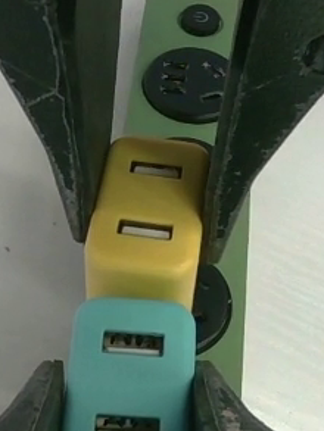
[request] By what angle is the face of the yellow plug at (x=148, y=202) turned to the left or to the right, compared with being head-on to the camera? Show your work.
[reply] Normal (right, down, forward): x=0.11, y=-0.53, z=-0.84
Result: To the right by 6 deg
